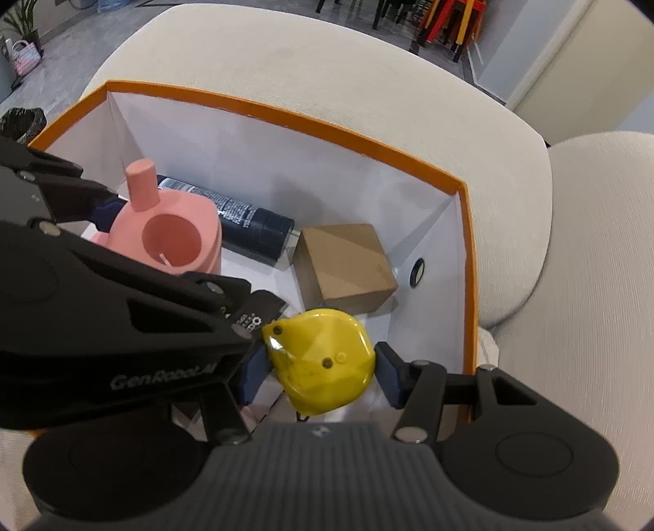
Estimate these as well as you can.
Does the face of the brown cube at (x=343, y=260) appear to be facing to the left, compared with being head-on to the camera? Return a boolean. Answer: false
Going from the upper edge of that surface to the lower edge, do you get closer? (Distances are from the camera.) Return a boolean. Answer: true
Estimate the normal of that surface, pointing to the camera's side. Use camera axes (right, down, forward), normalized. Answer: [0.24, -0.48, -0.85]
